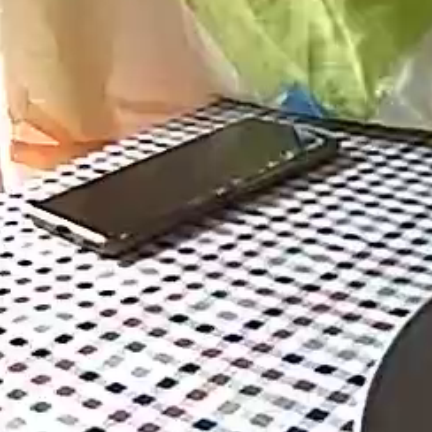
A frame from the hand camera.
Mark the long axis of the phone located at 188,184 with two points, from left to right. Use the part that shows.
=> 44,243 and 335,127
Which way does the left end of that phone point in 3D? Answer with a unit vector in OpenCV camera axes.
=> x=-0.77, y=0.32, z=-0.55
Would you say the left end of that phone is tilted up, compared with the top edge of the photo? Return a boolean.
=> False
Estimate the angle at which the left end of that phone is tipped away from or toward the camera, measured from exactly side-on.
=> Toward the camera by 33 degrees.
